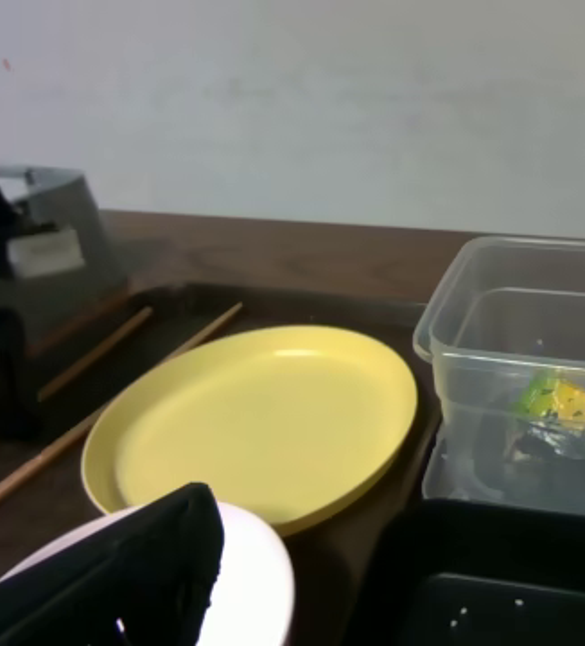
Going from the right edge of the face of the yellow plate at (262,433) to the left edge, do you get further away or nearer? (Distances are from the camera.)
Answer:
further away
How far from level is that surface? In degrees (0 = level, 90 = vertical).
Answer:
2°
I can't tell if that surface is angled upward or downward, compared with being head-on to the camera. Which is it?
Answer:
up
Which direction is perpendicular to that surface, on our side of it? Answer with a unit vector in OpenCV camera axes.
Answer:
x=-0.20, y=-0.84, z=-0.50
